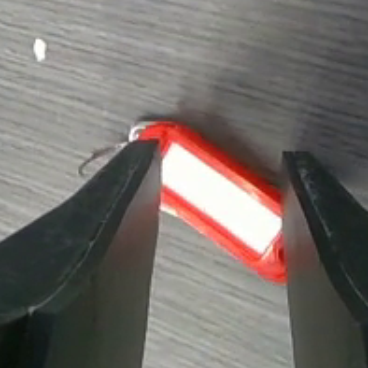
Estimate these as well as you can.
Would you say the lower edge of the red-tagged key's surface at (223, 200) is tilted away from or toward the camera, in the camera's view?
Away from the camera.
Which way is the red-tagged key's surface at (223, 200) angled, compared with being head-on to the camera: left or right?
Left.
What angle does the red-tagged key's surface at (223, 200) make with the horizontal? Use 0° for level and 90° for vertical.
6 degrees.
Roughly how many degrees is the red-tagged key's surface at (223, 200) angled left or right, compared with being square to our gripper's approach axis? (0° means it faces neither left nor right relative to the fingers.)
Left by 26 degrees.
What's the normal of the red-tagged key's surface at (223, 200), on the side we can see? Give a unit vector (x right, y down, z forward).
(-0.45, 0.43, -0.78)
